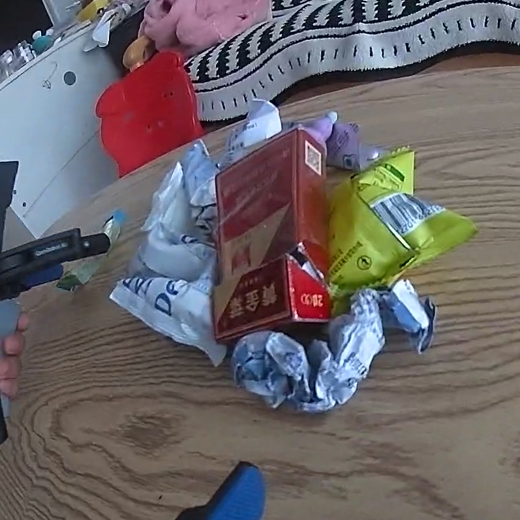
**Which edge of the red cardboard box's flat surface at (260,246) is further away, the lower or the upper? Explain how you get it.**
Normal (right, down, forward): [-0.74, -0.21, -0.63]
Result: the upper edge

